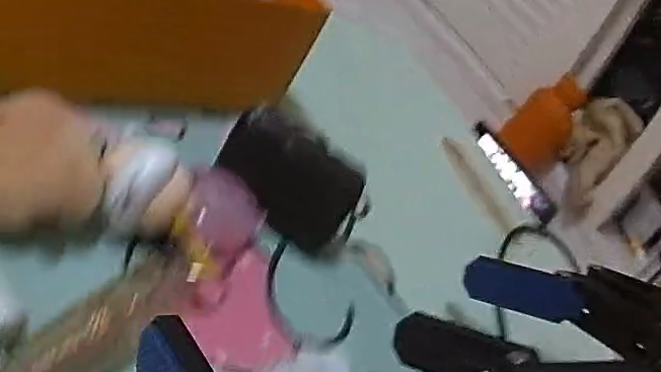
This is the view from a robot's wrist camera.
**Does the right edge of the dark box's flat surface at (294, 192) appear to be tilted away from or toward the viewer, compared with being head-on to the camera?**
Toward the viewer

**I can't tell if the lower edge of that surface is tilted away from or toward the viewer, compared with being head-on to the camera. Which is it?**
Away from the viewer

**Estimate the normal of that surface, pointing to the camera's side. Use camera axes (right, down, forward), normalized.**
(-0.18, 0.42, -0.89)

